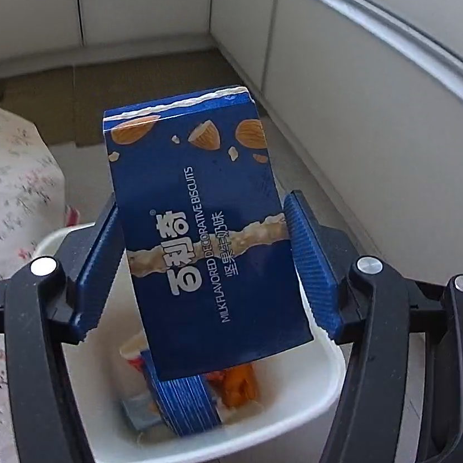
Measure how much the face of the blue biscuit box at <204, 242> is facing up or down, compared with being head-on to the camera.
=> 3° down
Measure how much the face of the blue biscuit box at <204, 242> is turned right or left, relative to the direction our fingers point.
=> 3° right
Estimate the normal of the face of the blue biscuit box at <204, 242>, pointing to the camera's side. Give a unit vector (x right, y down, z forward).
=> (0.12, 0.02, -0.99)
